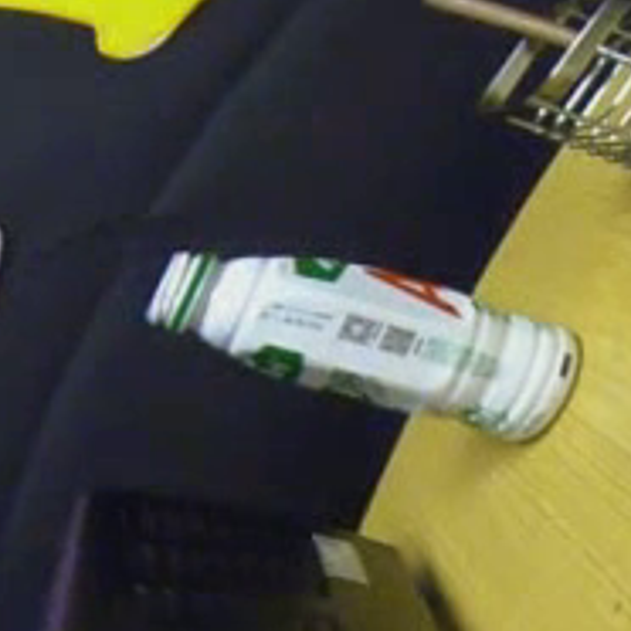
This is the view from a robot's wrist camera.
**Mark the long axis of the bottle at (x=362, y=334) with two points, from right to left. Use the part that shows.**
(x=570, y=394) and (x=156, y=287)

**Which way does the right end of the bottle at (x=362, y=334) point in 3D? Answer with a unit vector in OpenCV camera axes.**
(0.94, 0.33, 0.10)

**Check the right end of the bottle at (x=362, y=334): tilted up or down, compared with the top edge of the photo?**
Down

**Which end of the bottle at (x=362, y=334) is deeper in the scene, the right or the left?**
The right end

